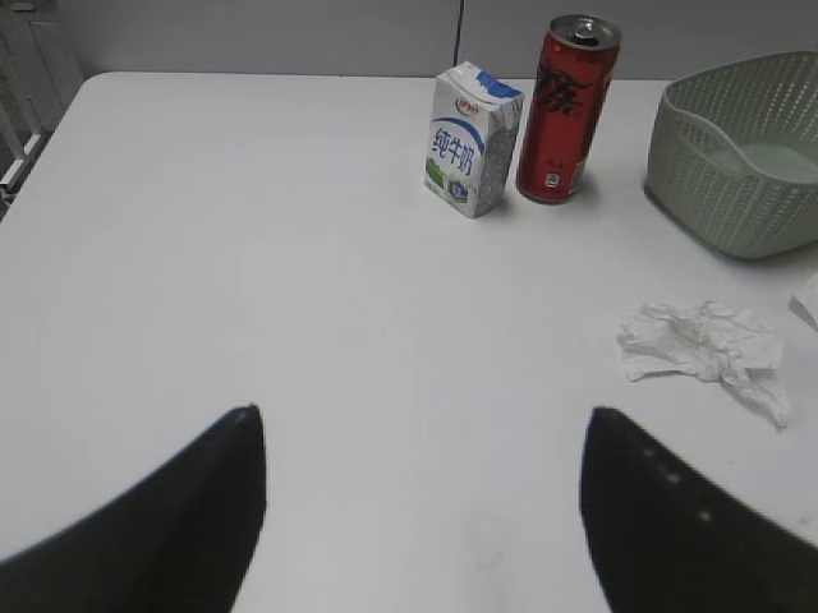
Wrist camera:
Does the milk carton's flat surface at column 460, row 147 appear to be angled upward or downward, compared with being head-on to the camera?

Down.

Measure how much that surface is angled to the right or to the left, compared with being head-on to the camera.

49° left.

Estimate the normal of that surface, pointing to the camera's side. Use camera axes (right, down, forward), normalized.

x=-0.76, y=0.46, z=-0.46

